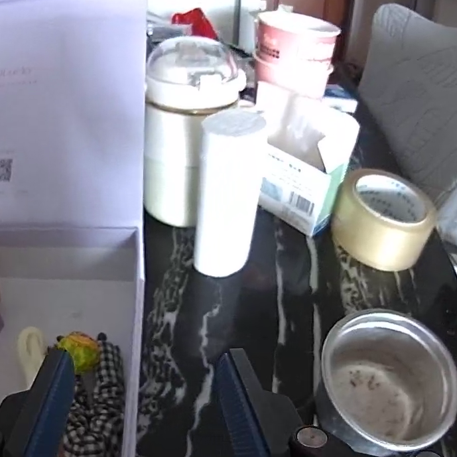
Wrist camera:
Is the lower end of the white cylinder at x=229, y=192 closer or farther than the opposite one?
farther
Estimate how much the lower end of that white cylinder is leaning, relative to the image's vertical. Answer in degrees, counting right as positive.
-6
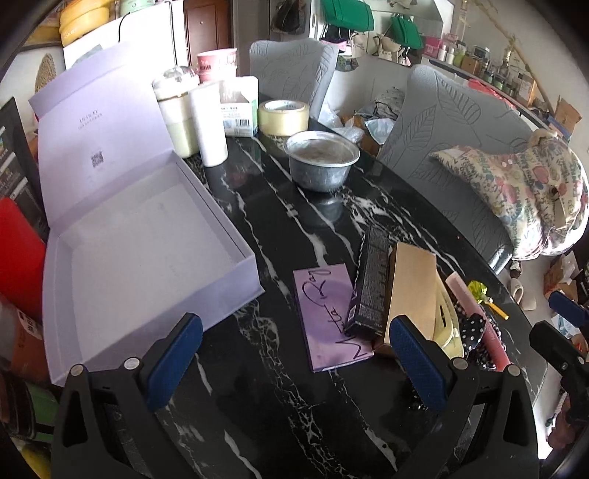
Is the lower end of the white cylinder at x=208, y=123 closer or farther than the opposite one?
farther
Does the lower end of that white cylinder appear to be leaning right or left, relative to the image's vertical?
right
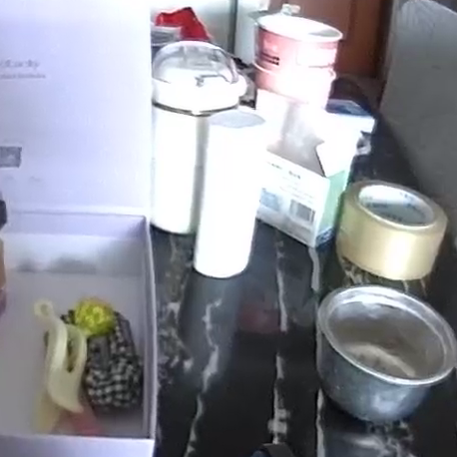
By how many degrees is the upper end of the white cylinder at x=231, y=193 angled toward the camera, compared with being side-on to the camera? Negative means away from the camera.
26
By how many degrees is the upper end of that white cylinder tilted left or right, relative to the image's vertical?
8° right
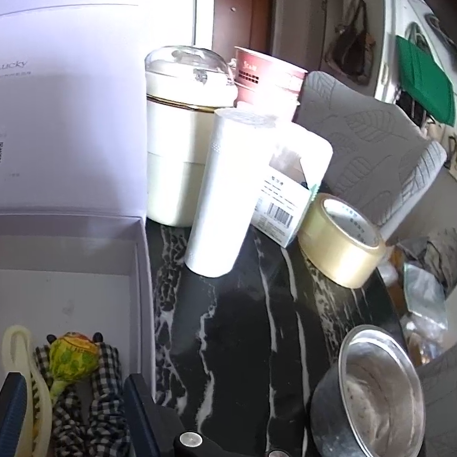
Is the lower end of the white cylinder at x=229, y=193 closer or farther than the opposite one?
farther
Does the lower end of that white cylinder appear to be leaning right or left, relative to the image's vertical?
left
